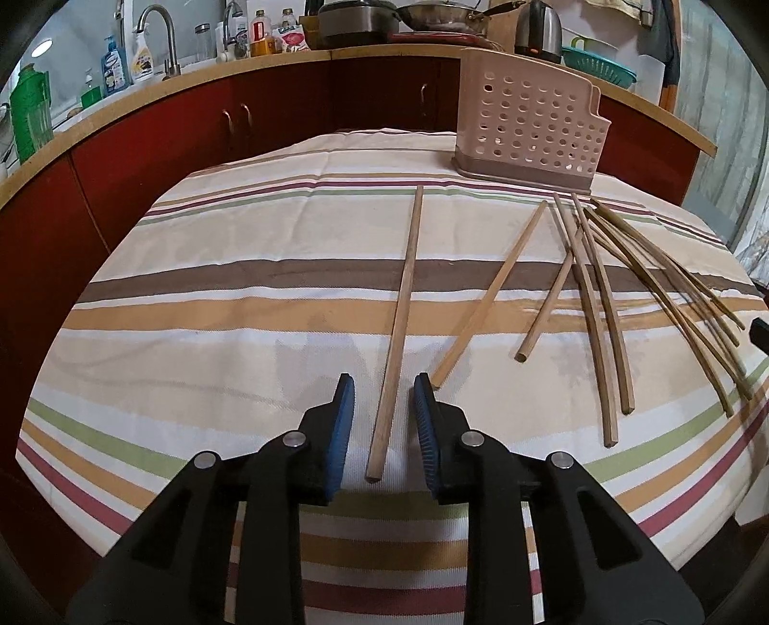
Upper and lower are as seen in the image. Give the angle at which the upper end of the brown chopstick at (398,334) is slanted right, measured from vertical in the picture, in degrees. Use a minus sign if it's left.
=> 9
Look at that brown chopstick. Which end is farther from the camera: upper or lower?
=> Upper
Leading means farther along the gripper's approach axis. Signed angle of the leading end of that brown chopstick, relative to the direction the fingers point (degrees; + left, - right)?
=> -11
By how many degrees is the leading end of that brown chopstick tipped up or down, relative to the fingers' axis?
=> Up by 33°
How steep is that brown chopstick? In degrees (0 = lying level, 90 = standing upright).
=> 0°
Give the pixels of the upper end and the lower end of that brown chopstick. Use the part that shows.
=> (420,185) and (373,482)
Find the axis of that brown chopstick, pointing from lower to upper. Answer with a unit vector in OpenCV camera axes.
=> [0.15, -0.74, 0.65]
